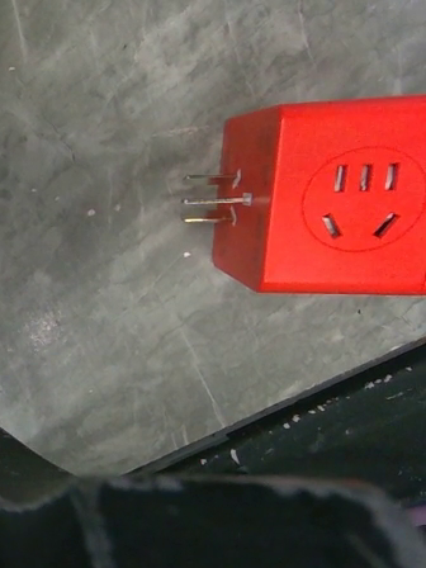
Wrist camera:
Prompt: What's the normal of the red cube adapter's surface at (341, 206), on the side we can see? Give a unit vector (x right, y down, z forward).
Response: [0.27, 0.22, -0.94]

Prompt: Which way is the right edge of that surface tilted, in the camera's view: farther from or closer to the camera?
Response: Farther

